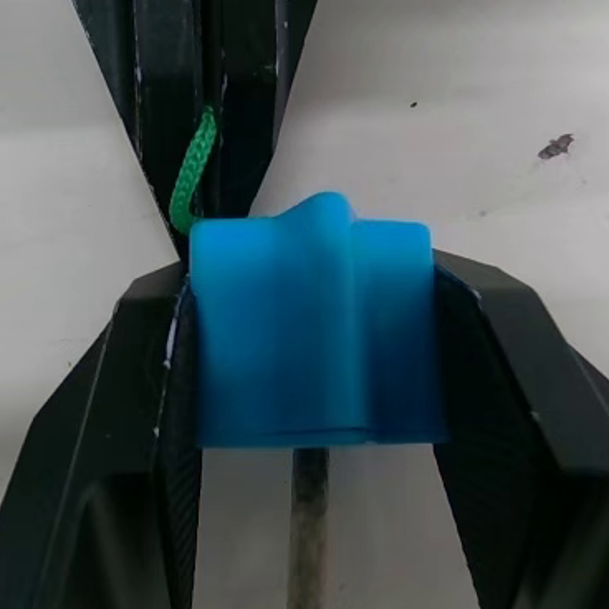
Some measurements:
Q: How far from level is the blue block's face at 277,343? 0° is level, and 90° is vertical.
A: 15 degrees.
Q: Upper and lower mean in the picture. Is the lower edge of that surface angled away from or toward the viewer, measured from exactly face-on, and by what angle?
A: Toward by 4 degrees.
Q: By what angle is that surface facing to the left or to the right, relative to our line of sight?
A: Left by 9 degrees.
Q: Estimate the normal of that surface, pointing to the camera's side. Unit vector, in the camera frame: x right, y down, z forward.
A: [-0.12, -0.13, -0.98]
